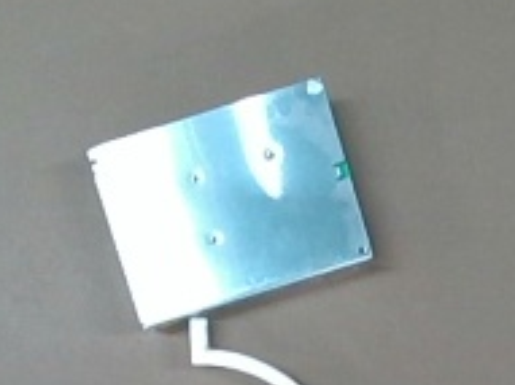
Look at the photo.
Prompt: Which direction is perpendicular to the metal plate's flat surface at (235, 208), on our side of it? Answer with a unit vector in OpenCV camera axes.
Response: x=-0.04, y=-0.15, z=-0.99

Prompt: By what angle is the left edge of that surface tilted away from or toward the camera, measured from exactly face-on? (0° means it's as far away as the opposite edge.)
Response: 3° away

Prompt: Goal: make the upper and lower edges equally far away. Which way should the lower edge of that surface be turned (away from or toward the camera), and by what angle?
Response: turn it 8° away from the camera

